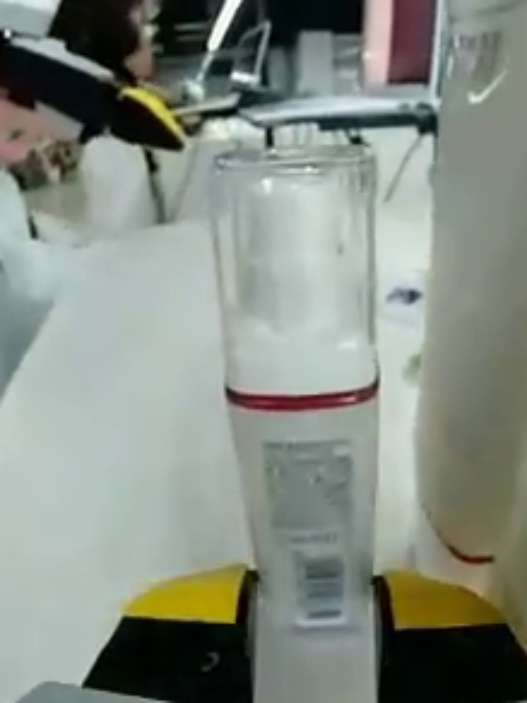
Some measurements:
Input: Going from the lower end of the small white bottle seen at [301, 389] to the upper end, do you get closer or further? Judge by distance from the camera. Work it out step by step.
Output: Ends: upper [291, 148]; lower [315, 628]
Axis, lower to upper (right, down, forward): [-0.07, -0.93, -0.36]
Result: Closer
